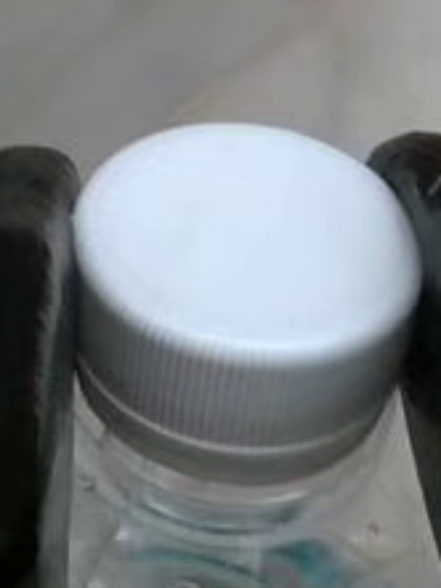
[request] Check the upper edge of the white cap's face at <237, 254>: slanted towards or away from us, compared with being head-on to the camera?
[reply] Away.
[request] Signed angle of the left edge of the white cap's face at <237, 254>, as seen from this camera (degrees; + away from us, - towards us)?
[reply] -10
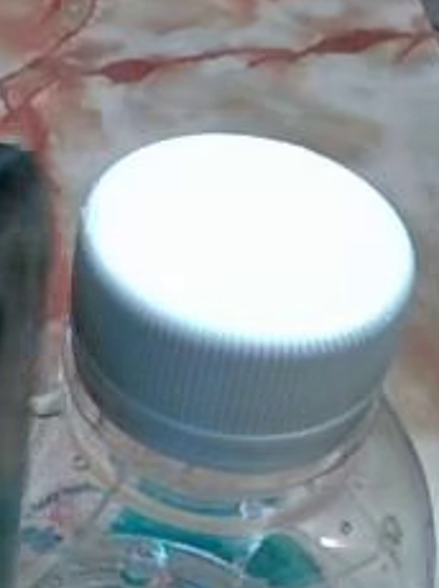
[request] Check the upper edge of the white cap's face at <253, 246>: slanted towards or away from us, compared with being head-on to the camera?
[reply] Away.
